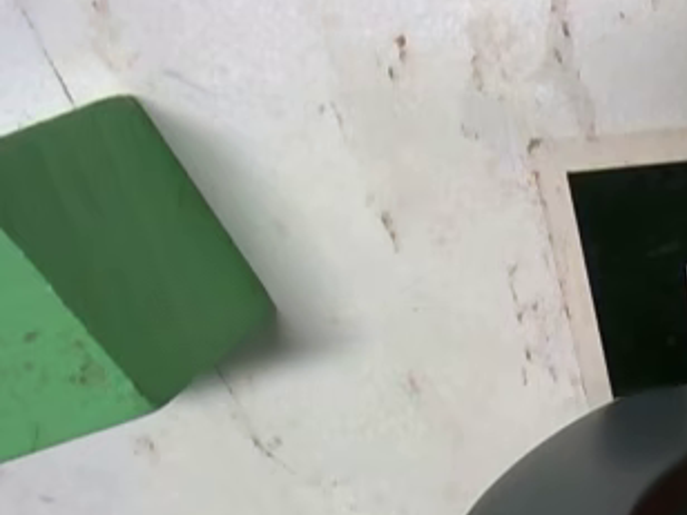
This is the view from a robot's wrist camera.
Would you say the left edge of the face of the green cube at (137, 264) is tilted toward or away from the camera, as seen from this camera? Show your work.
Normal (right, down, forward): (0.80, -0.32, -0.51)
Result: Toward
